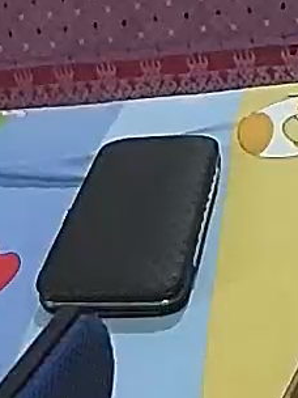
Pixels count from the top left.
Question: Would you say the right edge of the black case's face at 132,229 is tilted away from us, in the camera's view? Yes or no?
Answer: No

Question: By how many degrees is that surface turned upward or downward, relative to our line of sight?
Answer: Upward by 54°

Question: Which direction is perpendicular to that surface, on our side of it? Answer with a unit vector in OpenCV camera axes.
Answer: [-0.17, -0.82, -0.55]

